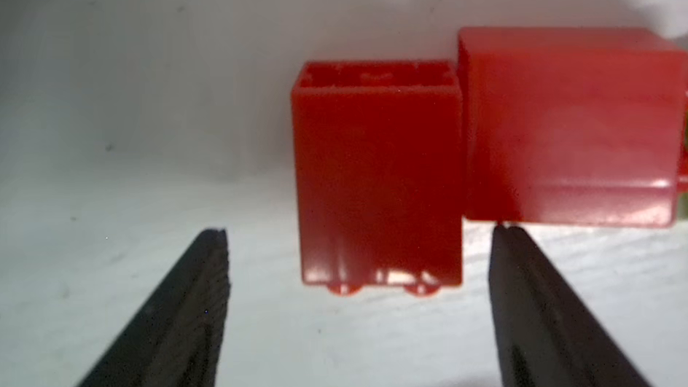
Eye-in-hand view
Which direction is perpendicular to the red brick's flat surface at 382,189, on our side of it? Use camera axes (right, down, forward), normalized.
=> (-0.11, 0.54, -0.83)
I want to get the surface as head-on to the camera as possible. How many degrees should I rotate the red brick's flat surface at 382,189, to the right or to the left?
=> Turn it right by 3°
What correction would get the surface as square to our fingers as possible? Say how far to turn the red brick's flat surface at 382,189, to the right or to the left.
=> Turn it right by 5°
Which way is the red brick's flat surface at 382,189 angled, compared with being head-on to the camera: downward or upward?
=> Down
